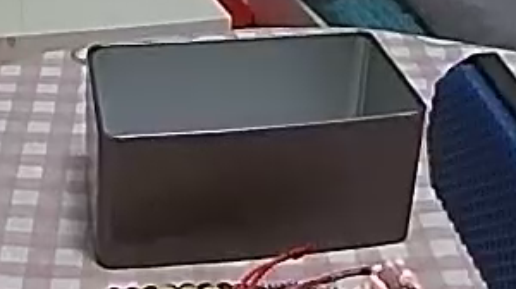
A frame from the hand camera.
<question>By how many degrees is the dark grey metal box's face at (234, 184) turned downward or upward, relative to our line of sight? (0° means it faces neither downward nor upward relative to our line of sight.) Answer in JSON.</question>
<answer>{"direction": "down", "degrees": 31}</answer>
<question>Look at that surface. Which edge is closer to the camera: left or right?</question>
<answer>left</answer>
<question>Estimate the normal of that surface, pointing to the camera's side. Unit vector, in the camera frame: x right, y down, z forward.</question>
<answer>x=0.22, y=0.47, z=-0.86</answer>
